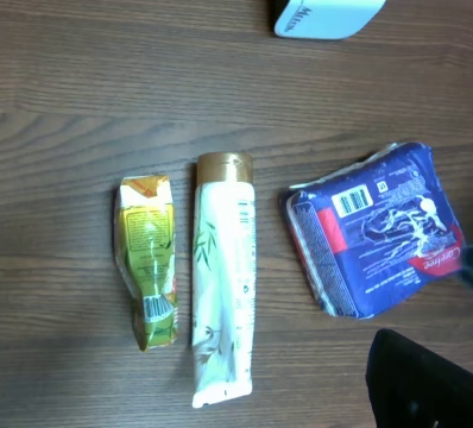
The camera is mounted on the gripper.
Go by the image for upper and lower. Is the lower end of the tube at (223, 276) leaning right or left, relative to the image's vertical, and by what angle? Left by 1°.
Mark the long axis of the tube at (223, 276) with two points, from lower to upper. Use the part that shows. (220, 409) and (226, 153)
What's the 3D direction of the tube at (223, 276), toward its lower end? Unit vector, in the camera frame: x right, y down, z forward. x=-0.02, y=1.00, z=-0.06
